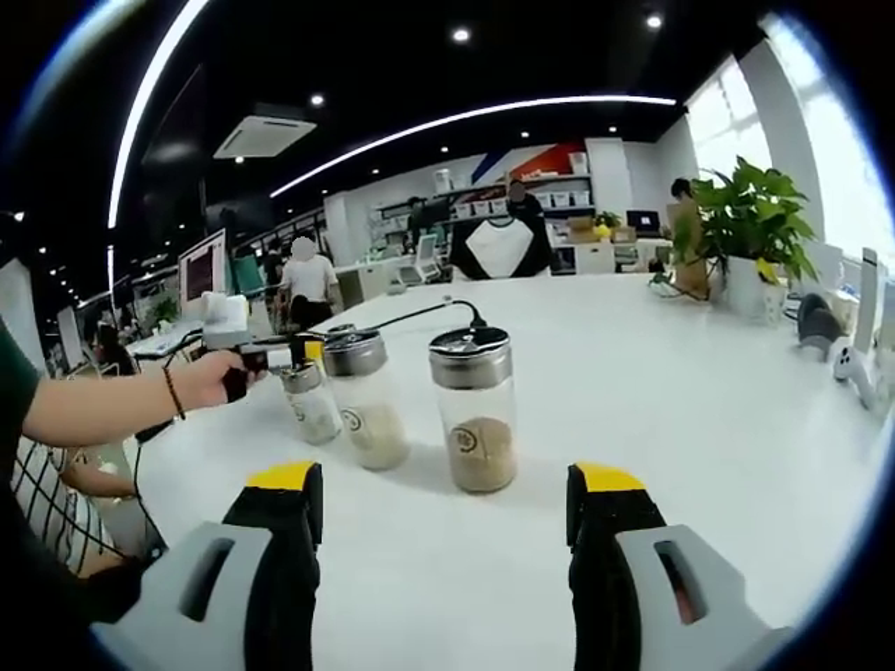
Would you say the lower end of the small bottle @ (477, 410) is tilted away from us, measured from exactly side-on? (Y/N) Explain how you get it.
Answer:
Ends: lower (485, 492); upper (468, 328)
Axis, upper to lower (right, down, forward): [0.14, 0.94, 0.30]
Result: Y
